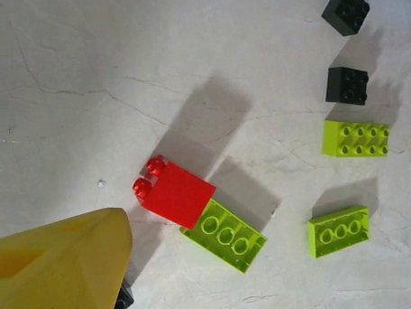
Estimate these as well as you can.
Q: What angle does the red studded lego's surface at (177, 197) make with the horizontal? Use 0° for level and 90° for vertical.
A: 3°
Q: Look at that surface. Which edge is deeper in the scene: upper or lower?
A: the lower edge
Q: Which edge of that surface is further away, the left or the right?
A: the right edge
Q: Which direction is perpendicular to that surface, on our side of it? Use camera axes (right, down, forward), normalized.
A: [0.26, 0.16, -0.95]
